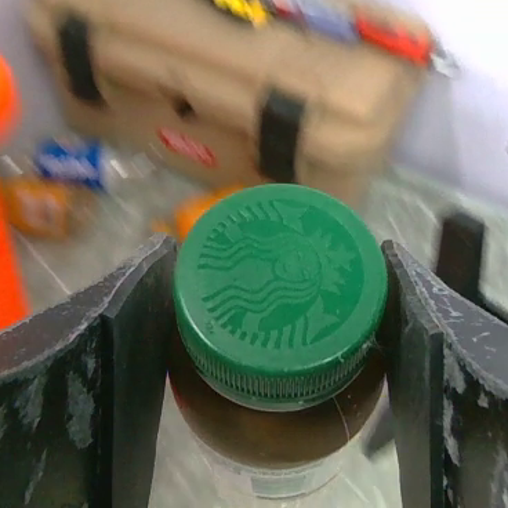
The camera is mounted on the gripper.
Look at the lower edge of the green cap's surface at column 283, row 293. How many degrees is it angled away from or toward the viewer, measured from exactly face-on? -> toward by 28°
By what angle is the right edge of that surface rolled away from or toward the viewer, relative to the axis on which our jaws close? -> away by 2°
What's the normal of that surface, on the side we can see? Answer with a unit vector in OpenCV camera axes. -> [-0.03, -0.52, -0.85]
